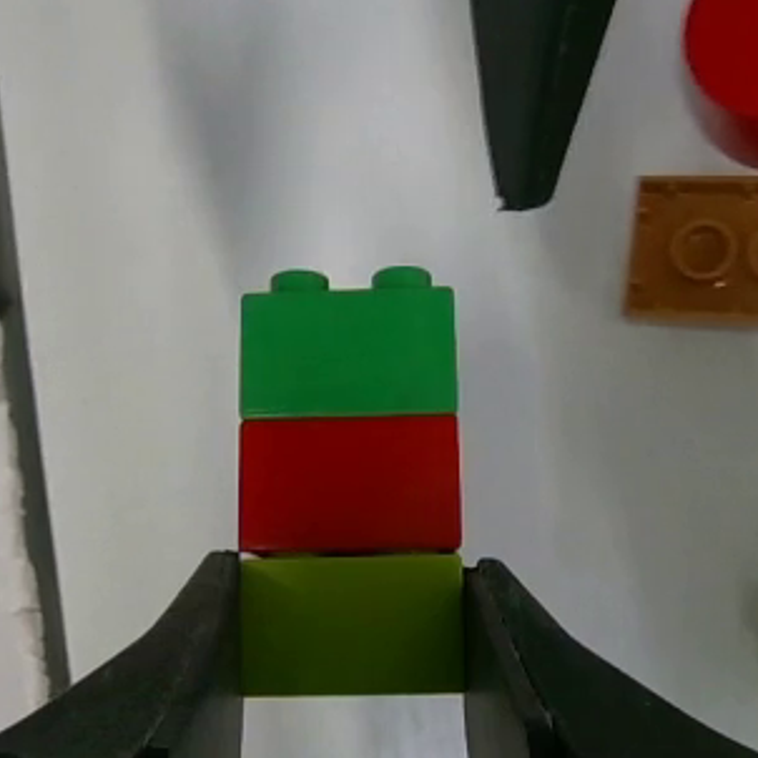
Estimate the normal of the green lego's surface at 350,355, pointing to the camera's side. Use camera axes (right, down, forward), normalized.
x=-0.07, y=-0.23, z=-0.97
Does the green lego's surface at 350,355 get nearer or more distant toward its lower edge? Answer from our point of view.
nearer
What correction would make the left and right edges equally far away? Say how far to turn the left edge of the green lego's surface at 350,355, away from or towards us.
turn it 6° towards us
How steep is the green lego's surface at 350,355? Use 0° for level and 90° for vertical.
18°
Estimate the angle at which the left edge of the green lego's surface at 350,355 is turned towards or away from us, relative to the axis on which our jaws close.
4° away from us
